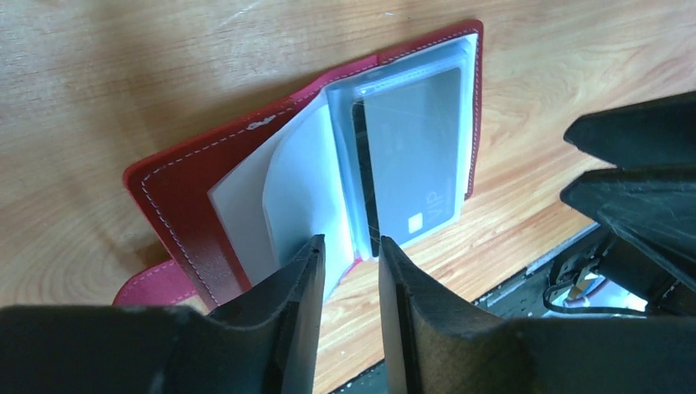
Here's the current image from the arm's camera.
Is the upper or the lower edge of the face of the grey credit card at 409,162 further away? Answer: Lower
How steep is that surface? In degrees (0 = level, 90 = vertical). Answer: 1°
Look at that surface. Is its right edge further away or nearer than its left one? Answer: Further away
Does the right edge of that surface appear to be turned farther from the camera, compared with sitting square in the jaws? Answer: Yes
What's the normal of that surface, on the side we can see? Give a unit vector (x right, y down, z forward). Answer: (0.50, 0.45, -0.74)
